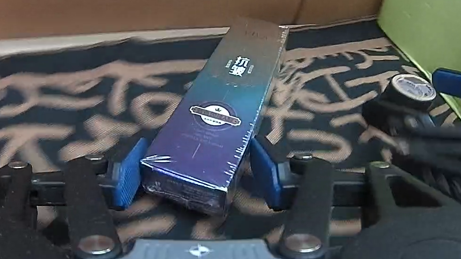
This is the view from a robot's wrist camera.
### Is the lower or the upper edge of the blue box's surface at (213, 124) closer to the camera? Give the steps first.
Normal (right, down, forward): x=0.17, y=-0.68, z=-0.72
Result: lower

